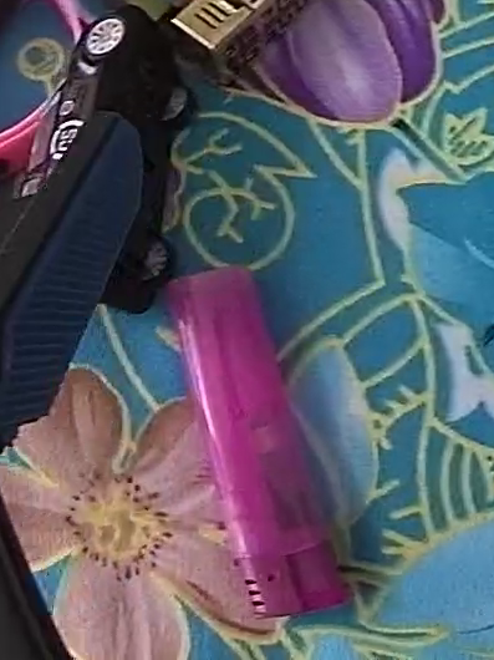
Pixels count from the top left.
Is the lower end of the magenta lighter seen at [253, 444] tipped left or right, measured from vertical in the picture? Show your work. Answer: Ends: lower [310, 613]; upper [206, 269]
Result: right
